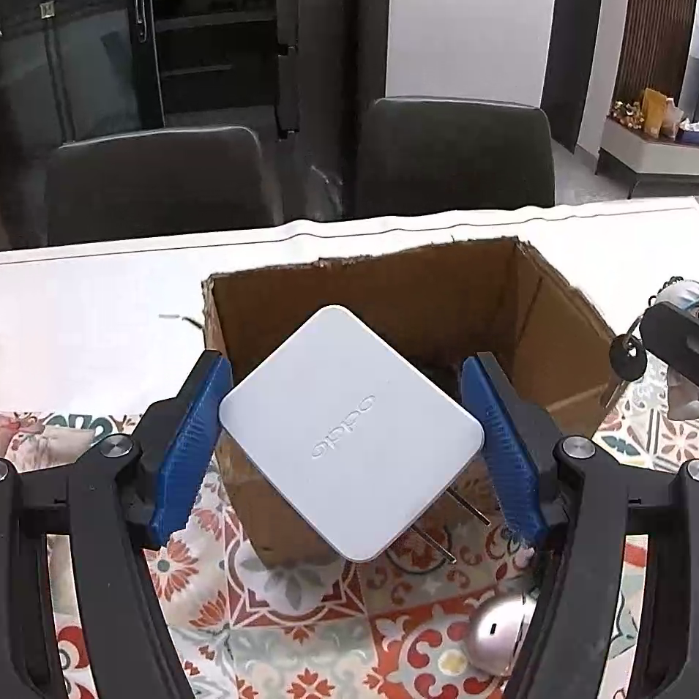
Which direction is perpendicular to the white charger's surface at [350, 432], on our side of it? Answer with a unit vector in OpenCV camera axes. [-0.08, -0.38, -0.92]
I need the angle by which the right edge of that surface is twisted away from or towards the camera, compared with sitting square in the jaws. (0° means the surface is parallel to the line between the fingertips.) Towards by 6°
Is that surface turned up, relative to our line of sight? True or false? True
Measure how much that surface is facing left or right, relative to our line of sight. Left by 5°
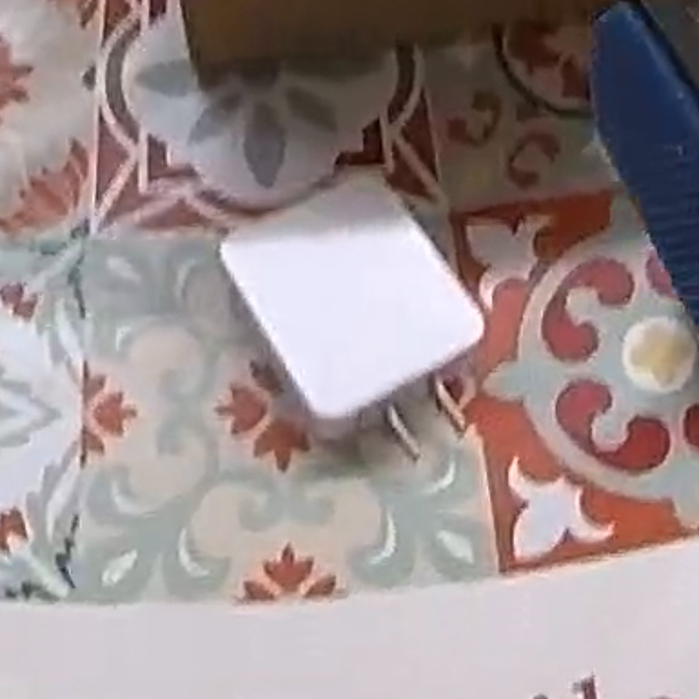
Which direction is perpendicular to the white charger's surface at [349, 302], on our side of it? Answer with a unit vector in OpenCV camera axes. [0.03, -0.34, -0.94]
